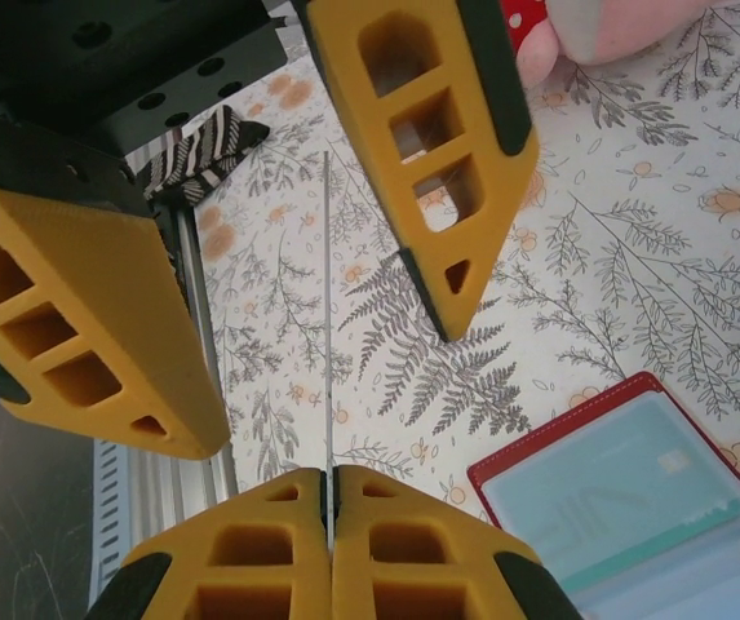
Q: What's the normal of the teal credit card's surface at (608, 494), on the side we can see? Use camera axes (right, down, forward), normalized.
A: [-0.44, -0.42, -0.79]
